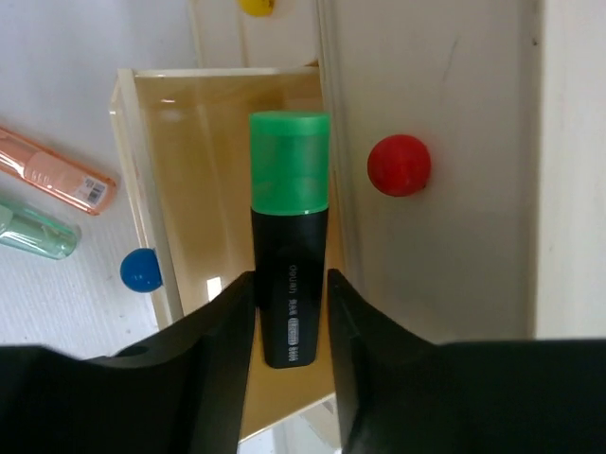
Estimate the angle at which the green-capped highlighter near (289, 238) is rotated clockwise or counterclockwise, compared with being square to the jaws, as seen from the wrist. clockwise by 2 deg
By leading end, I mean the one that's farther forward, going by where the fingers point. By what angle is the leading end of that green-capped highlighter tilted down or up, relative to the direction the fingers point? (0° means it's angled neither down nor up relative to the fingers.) up by 64 deg
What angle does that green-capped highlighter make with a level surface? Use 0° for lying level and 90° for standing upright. 13 deg
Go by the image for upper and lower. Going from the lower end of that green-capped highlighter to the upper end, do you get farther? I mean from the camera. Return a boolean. false
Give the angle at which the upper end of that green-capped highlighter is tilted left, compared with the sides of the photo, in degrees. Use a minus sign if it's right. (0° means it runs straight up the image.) 0
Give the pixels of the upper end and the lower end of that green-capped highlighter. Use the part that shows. (289, 112) and (289, 367)
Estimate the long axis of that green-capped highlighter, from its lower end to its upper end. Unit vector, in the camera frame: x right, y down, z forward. (0.01, -0.91, -0.40)
